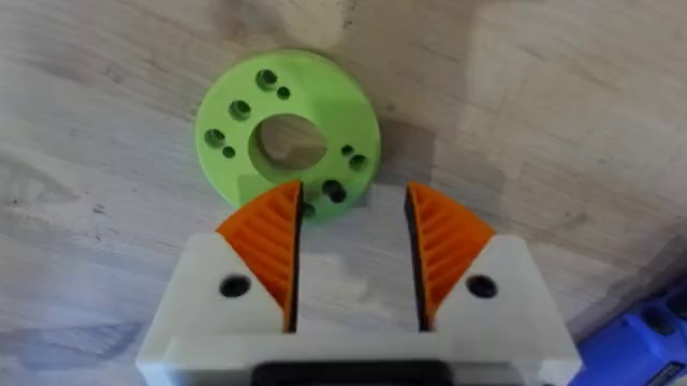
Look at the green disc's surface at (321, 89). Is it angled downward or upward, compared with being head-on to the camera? downward
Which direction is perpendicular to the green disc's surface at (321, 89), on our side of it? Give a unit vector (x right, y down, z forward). x=0.02, y=0.48, z=-0.88
